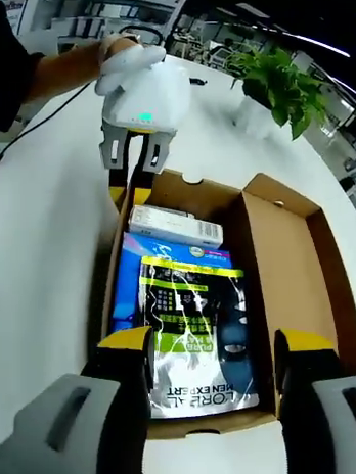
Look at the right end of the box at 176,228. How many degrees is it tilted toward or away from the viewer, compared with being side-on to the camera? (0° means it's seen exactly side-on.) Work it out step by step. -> Ends: right 223,238; left 130,217
Axis, left to right (right, down, forward): (0.96, 0.20, 0.21)
Result: Away by 12 degrees.
